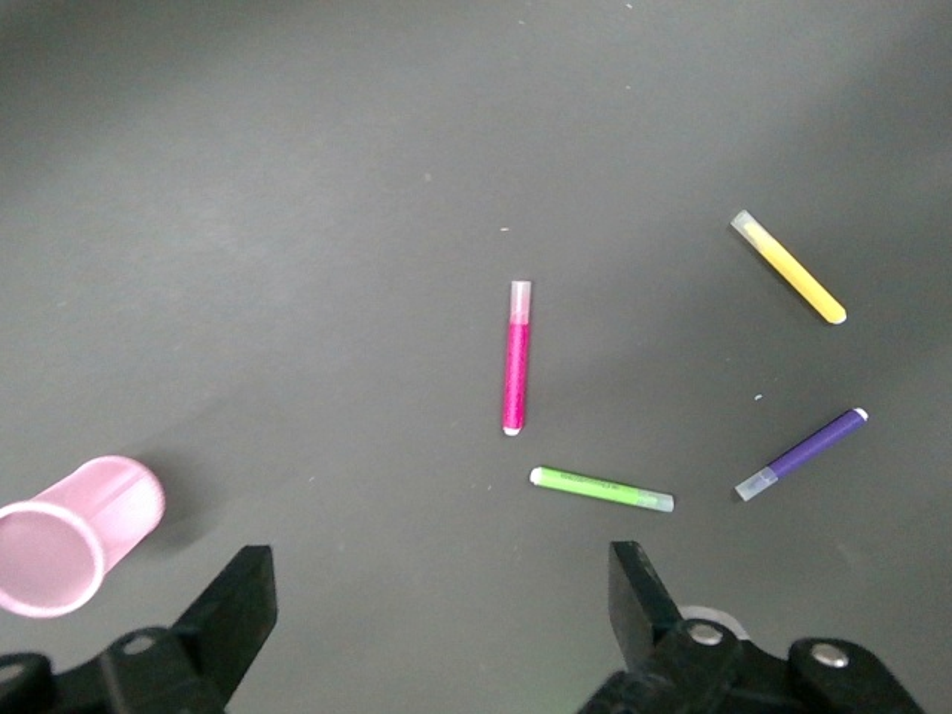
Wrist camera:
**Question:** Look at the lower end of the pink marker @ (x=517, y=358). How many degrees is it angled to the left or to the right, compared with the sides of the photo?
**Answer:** 4 degrees left

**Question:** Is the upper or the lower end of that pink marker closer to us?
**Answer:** upper

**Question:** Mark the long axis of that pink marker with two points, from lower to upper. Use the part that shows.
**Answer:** (x=512, y=435) and (x=522, y=281)

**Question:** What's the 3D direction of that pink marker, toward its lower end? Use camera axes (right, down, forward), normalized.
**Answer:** (-0.05, 0.98, 0.17)

